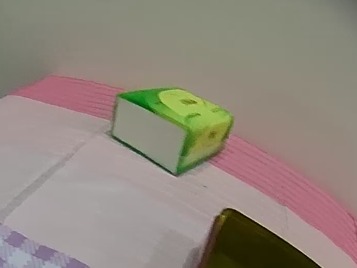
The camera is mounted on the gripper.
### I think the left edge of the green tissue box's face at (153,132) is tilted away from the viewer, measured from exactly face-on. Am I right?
Yes

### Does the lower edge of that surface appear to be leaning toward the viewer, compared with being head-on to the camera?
No

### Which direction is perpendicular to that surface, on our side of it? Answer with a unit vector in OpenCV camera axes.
x=-0.47, y=0.16, z=-0.87

